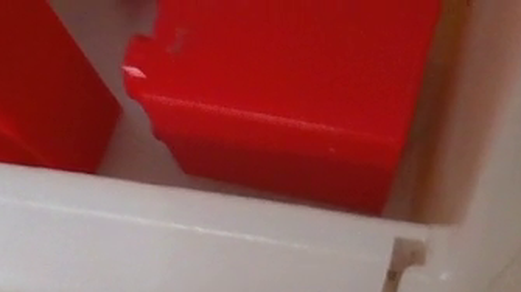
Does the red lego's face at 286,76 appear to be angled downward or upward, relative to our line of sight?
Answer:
Up.
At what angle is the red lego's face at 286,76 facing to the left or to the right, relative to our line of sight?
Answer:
Left by 5 degrees.
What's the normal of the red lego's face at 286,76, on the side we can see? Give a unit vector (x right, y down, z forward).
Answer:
x=-0.12, y=-0.29, z=-0.95
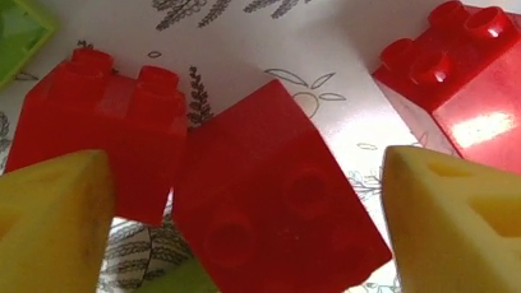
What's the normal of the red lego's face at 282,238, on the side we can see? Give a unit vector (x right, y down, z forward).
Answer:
x=0.13, y=0.38, z=-0.92
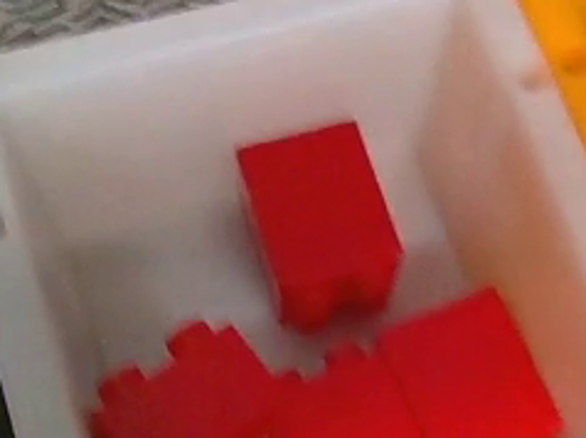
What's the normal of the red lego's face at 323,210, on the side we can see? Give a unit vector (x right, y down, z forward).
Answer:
x=0.01, y=-0.37, z=-0.93
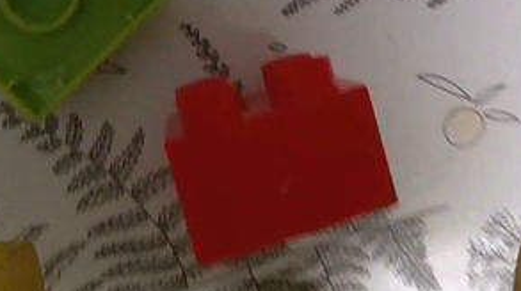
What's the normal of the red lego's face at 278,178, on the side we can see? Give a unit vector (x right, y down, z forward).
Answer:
x=0.13, y=0.14, z=-0.98
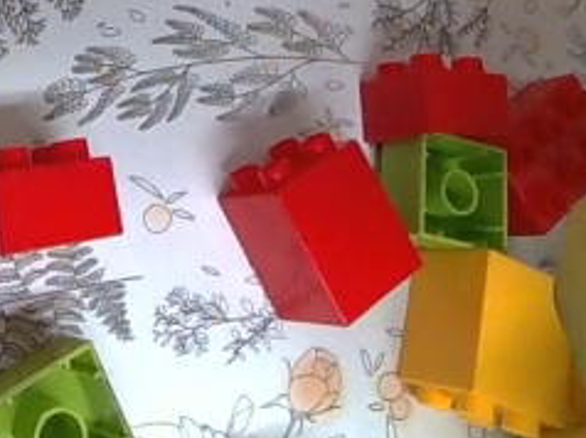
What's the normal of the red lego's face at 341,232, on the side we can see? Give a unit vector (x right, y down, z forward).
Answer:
x=0.53, y=-0.05, z=-0.84
